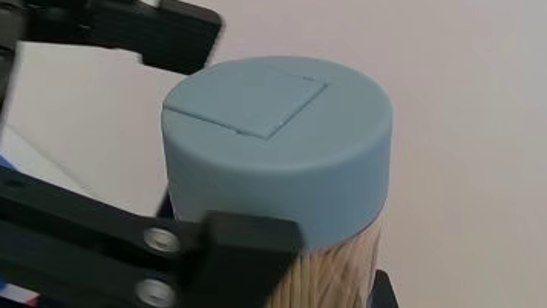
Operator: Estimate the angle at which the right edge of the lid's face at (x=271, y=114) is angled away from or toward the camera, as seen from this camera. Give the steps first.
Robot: Normal (right, down, forward): x=0.03, y=-0.80, z=-0.60
Result: 3 deg away
